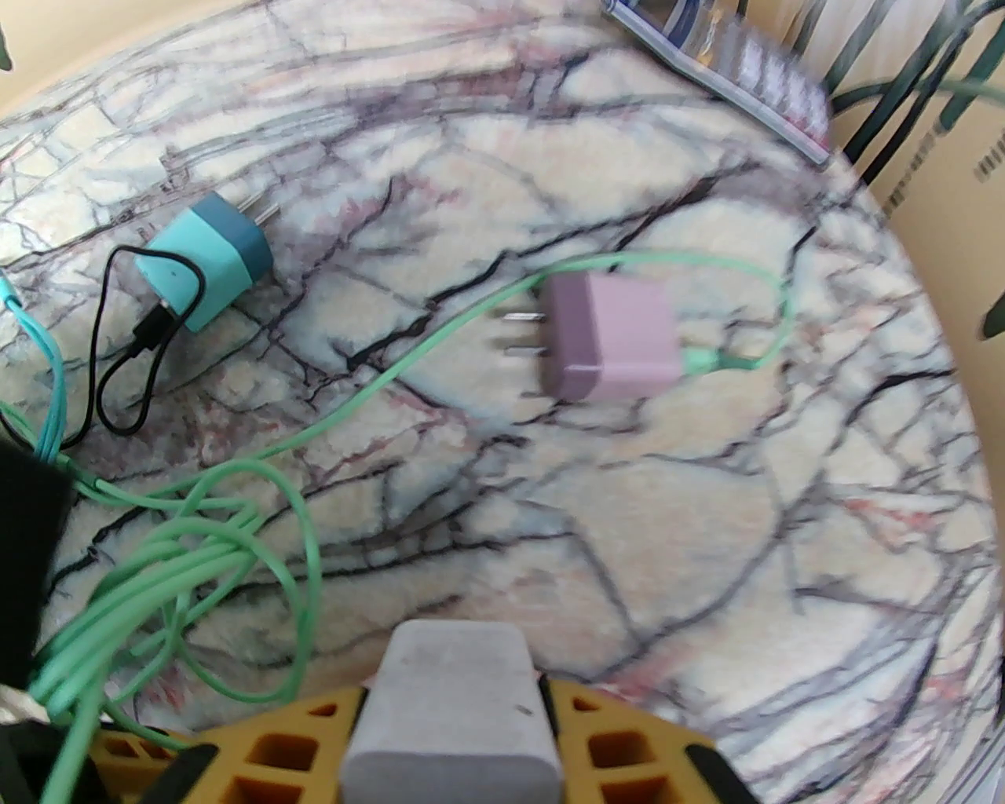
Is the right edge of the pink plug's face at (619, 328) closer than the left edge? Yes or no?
No

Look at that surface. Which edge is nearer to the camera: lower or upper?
The lower edge

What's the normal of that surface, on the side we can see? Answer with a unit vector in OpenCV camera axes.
x=0.14, y=-0.31, z=-0.94

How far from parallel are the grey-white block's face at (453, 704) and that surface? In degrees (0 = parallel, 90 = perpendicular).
78°

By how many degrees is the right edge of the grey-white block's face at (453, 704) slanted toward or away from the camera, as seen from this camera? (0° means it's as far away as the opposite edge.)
Away from the camera by 2°

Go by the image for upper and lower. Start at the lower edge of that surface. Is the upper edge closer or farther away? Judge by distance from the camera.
Farther away

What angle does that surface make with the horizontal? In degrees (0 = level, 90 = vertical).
77°

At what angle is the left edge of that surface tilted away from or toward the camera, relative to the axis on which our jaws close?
Toward the camera by 1°

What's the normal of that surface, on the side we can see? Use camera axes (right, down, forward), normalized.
x=0.01, y=-0.99, z=0.10

